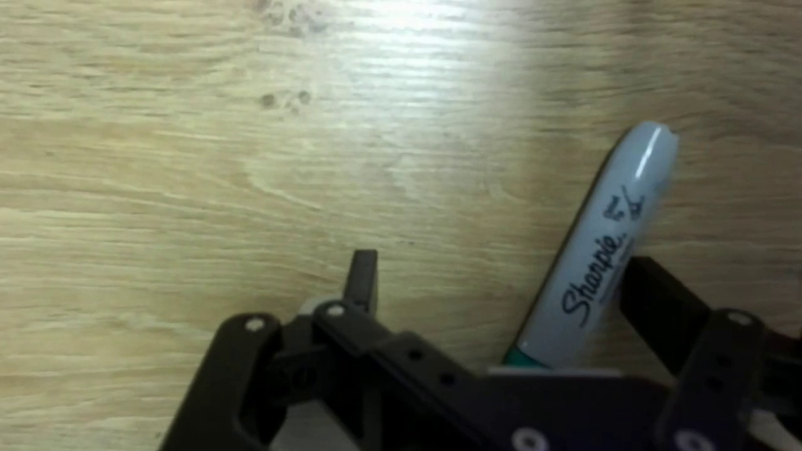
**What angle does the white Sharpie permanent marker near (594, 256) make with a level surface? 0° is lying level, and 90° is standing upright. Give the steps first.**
Ends: upper (658, 123); lower (535, 380)
Axis, lower to upper (right, down, forward): (0.40, -0.91, -0.08)
Up: (0.06, 0.14, -0.99)
Result: 1 degree

